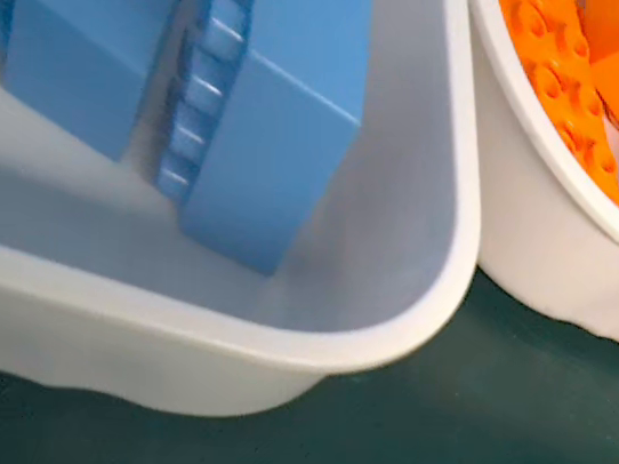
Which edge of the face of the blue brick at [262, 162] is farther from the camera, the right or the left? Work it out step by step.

Normal (right, down, forward): (-0.25, 0.76, -0.60)
Result: The left edge

